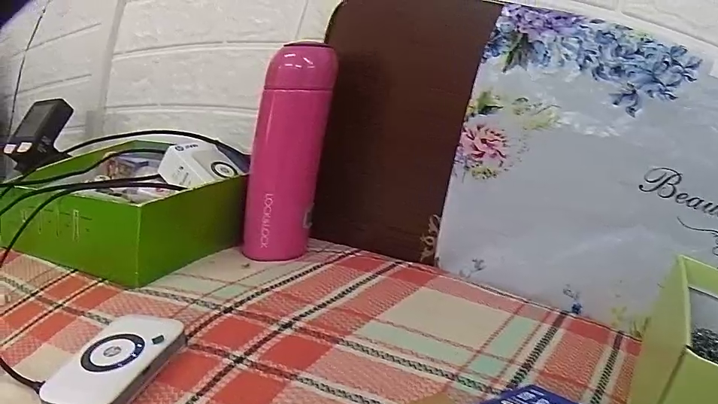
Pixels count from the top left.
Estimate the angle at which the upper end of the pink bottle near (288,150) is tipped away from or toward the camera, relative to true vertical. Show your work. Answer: Ends: upper (315,42); lower (271,260)
Axis, lower to upper (right, down, forward): (0.14, -0.98, -0.16)
Up: (0.12, -0.96, -0.26)
Result: 6° away
